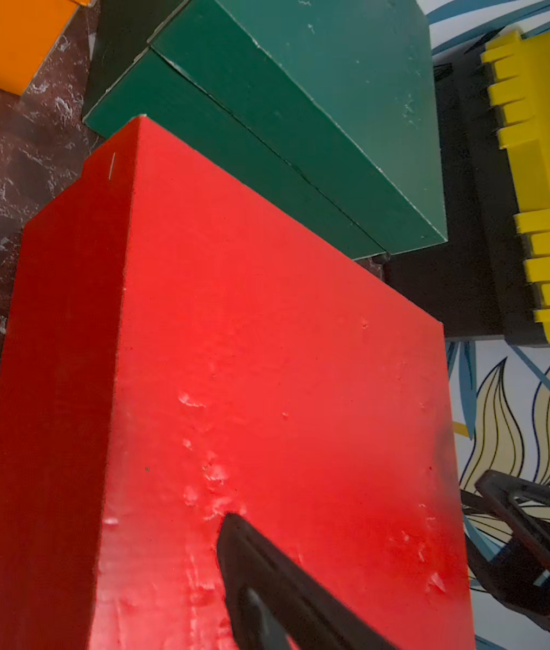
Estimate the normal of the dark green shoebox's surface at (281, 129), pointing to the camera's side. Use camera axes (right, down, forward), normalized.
[-0.04, 0.96, -0.29]
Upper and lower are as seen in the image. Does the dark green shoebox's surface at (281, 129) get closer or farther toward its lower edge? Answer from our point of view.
farther
